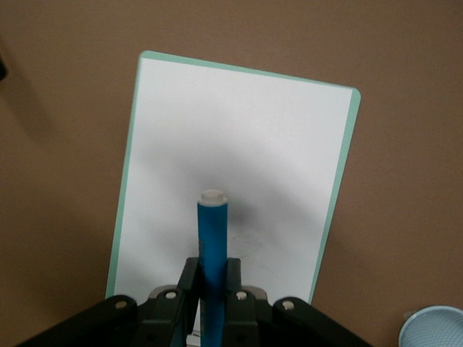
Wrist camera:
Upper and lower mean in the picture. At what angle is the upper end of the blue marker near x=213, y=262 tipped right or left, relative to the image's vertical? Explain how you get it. Ends: upper x=211, y=190; lower x=215, y=346
Result: left by 1°
